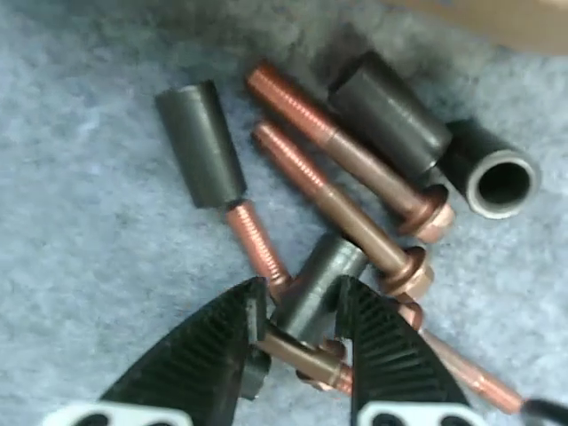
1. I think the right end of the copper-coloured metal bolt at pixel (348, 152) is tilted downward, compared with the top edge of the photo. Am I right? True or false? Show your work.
Ends: right (446, 232); left (251, 72)
Result: true
